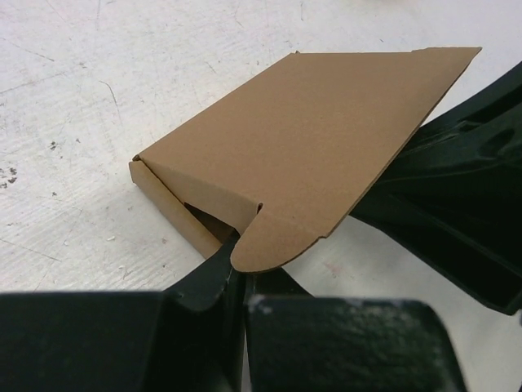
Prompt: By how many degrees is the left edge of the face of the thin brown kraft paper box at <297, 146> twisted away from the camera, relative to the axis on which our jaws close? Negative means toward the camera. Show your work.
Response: Normal (right, down, forward): x=-0.29, y=-0.74, z=-0.60
Line between the fingertips: x=1.00, y=0.01, z=-0.01
Result: 17

